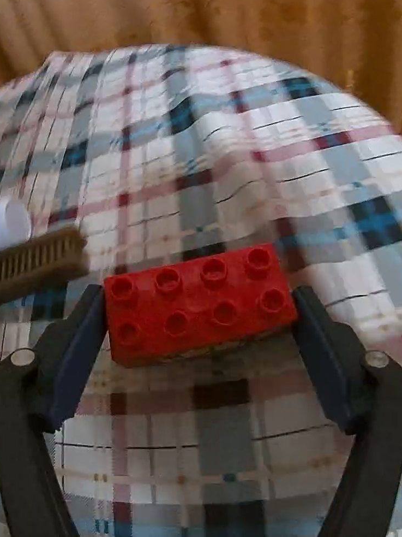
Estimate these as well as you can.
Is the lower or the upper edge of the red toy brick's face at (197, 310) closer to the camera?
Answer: Lower
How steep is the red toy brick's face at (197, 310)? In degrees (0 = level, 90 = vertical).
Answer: 14°
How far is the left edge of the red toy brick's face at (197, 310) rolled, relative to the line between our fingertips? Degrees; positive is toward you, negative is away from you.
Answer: -4
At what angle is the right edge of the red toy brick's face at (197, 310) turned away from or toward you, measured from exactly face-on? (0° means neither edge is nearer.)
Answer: Toward by 4°
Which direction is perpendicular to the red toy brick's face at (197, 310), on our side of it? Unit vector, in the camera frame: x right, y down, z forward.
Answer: [-0.06, -0.38, -0.92]
